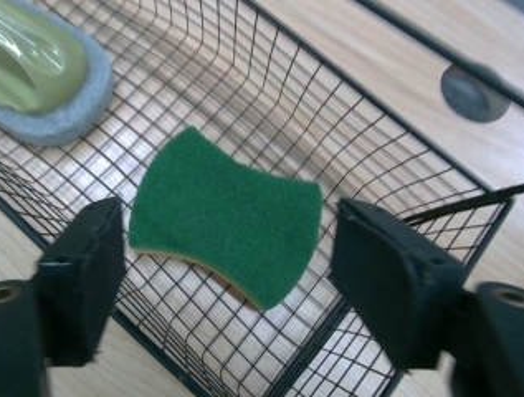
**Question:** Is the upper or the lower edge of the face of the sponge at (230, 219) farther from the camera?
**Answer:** Upper.

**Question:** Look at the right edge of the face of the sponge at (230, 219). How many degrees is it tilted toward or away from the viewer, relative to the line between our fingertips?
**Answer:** 0°.

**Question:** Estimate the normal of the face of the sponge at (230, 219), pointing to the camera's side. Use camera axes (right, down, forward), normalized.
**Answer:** [0.18, -0.23, -0.96]

